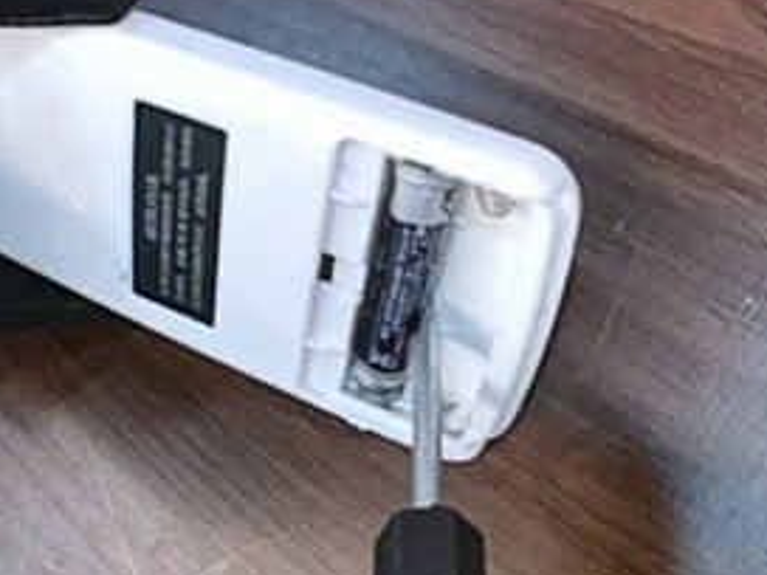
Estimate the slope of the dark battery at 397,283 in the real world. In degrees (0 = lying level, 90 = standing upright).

39°

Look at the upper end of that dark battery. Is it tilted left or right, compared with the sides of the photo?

right

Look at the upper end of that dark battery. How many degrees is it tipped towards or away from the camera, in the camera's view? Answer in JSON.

{"direction": "towards", "degrees": 34}

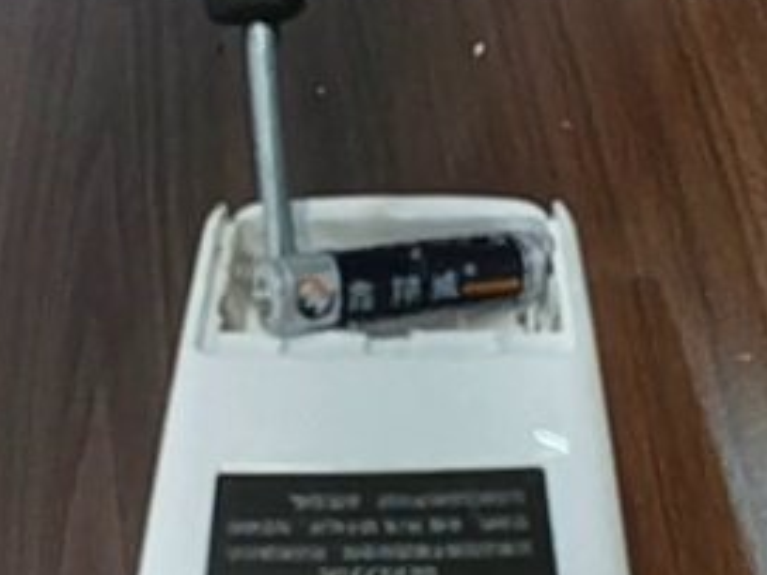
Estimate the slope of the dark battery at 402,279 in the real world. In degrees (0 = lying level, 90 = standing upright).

39°

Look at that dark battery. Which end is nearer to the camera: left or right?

left

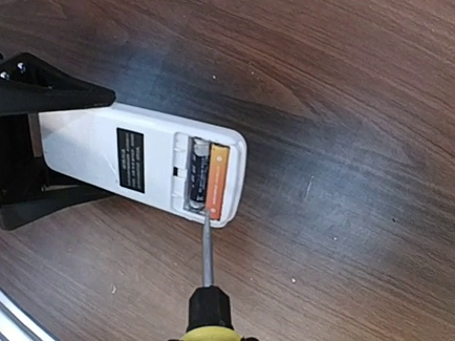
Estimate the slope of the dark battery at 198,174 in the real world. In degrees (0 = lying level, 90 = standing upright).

39°

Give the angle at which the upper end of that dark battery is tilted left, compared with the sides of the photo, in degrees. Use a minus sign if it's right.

-4

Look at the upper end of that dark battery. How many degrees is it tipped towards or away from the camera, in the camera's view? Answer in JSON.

{"direction": "towards", "degrees": 33}

